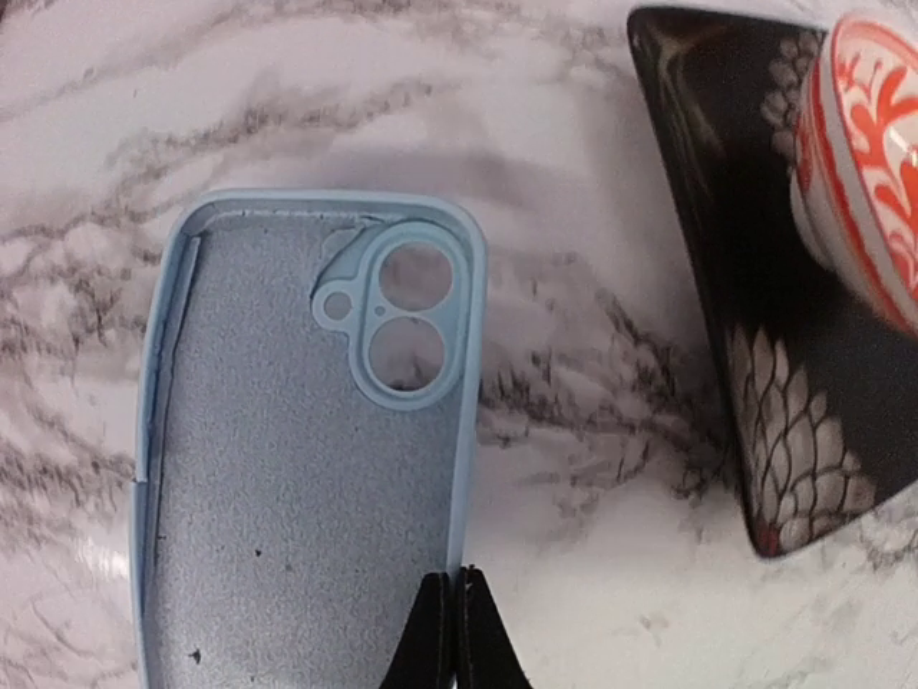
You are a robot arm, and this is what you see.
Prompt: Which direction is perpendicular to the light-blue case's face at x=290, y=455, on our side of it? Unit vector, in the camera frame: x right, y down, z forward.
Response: x=0.01, y=-0.16, z=-0.99

